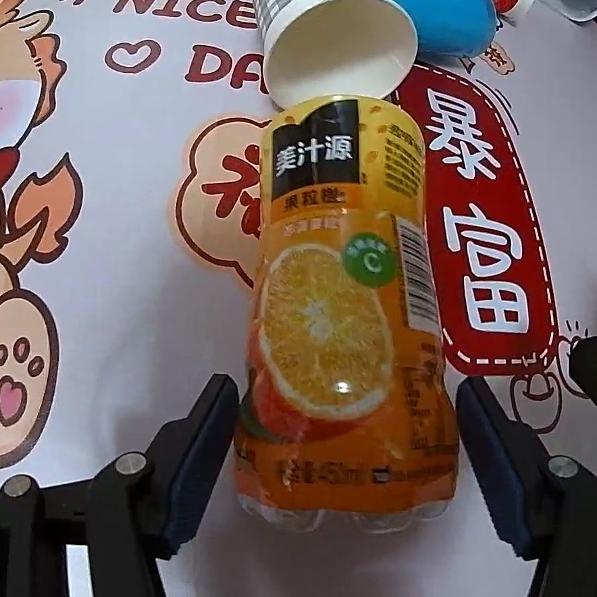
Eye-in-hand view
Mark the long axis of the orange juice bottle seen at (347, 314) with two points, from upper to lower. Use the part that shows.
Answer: (344, 96) and (349, 532)
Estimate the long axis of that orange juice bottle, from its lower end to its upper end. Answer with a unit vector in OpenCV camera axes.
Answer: [0.03, -0.93, 0.37]
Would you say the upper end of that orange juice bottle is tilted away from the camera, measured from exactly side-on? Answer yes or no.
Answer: Yes
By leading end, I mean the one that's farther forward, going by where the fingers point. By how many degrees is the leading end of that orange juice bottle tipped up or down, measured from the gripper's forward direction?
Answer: 50 degrees up
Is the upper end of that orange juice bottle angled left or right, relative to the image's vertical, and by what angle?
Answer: 1 degree left
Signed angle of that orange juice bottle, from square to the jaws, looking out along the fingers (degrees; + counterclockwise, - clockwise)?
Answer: 0
